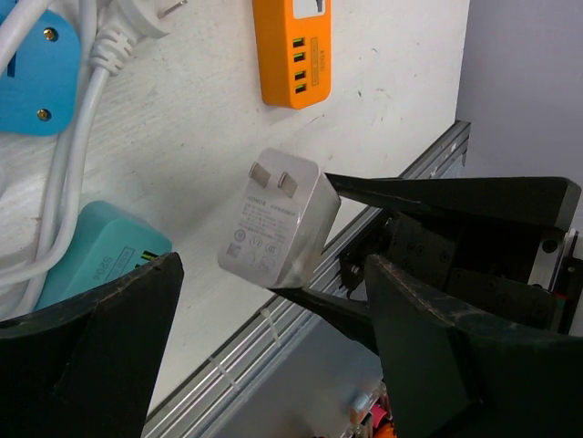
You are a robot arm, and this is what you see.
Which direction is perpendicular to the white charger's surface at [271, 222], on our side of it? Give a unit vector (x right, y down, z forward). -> (-0.18, -0.24, -0.95)
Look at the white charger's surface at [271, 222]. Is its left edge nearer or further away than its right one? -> further away
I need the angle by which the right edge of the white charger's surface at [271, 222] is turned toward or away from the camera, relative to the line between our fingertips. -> 11° toward the camera
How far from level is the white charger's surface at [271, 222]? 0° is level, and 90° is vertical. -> 69°
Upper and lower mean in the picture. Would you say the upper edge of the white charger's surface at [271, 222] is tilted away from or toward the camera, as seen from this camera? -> away from the camera
